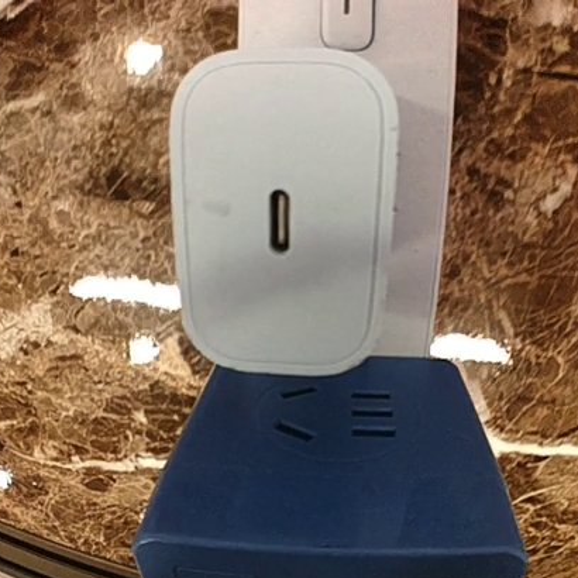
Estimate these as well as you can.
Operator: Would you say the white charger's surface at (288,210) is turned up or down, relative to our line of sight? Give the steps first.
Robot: Normal (right, down, forward): [-0.14, 0.33, -0.94]
Result: down
